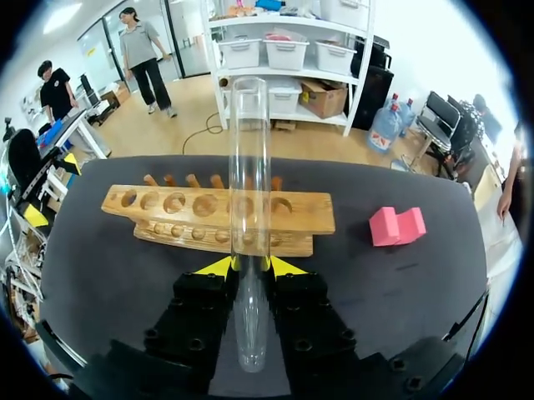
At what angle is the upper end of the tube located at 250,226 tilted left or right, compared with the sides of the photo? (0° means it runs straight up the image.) 0°
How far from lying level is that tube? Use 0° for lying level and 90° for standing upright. 28°
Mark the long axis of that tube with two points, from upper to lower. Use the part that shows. 251,77 and 253,372
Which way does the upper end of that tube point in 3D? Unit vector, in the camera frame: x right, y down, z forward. [-0.01, -1.00, 0.06]
